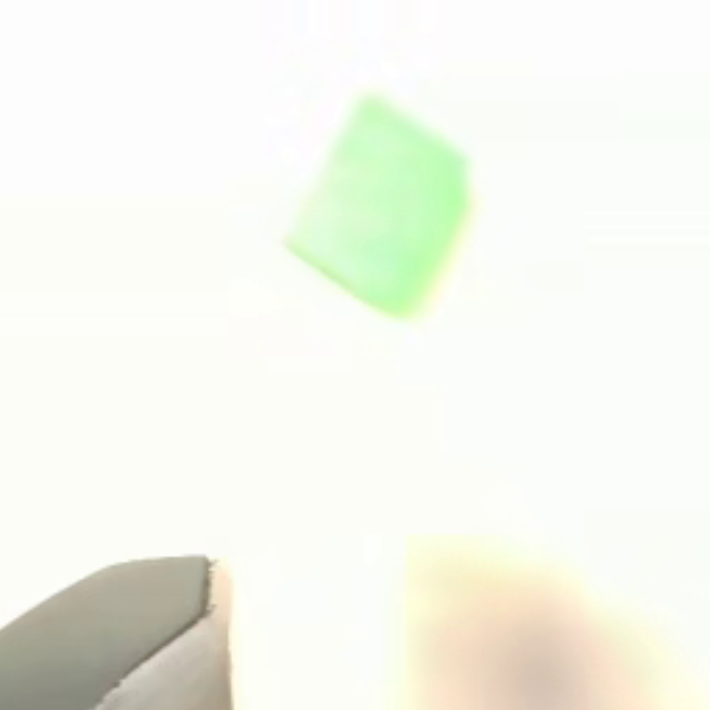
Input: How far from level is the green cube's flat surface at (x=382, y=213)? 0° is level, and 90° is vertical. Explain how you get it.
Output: Normal (right, down, forward): x=-0.01, y=0.05, z=-1.00
Up: x=-0.01, y=0.04, z=-1.00
Result: 0 deg
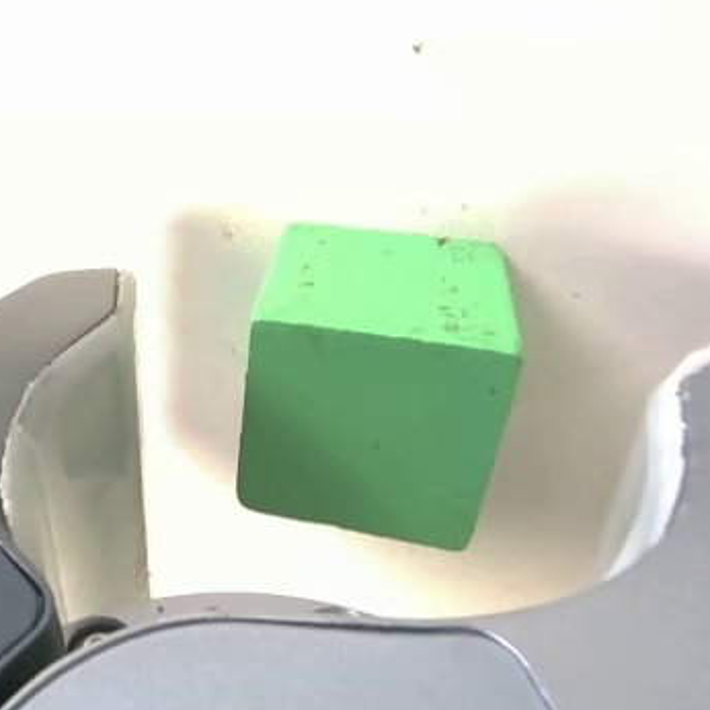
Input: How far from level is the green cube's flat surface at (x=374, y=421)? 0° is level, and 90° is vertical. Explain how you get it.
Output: Normal (right, down, forward): x=-0.04, y=0.40, z=-0.91
Up: x=-0.07, y=0.50, z=-0.86
Result: 6 deg
